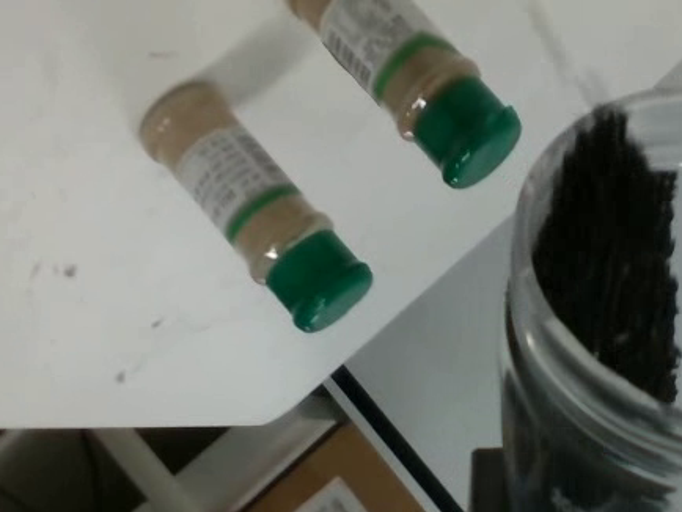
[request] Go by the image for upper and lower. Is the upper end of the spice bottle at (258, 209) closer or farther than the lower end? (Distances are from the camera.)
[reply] Farther.
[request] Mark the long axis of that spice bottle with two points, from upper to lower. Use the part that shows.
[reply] (160, 99) and (347, 310)
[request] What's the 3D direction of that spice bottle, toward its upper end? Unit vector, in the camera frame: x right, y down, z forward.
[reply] [-0.62, -0.71, 0.33]
